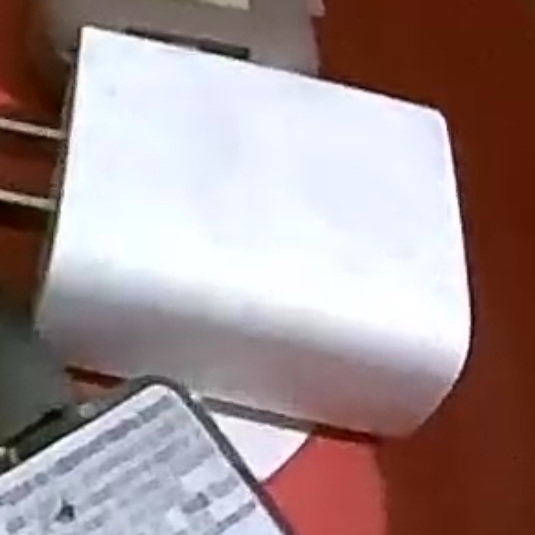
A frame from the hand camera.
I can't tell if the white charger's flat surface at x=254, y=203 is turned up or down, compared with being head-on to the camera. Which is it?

up

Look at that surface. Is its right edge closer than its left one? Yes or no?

no

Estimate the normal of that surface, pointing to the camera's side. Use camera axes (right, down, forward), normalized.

[0.33, -0.55, -0.77]

